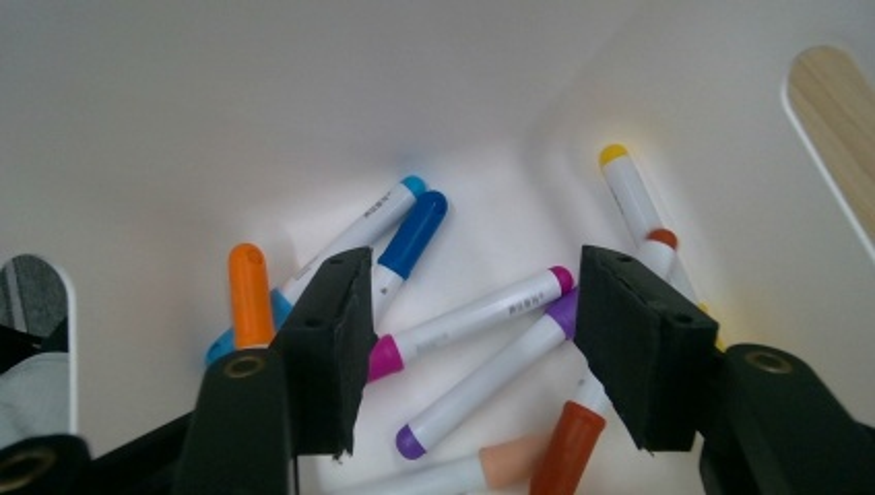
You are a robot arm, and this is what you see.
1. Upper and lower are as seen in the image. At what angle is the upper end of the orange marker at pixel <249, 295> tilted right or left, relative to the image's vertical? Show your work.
Ends: upper <244, 244>; lower <255, 347>
Result: Left by 6°.
